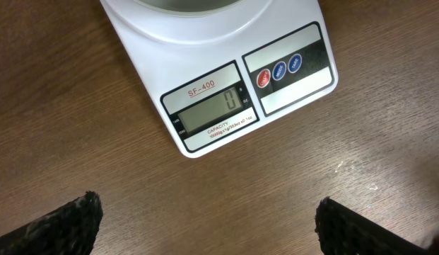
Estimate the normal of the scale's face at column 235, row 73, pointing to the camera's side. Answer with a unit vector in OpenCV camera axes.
[0.16, 0.27, -0.95]
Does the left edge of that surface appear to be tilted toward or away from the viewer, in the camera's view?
Toward
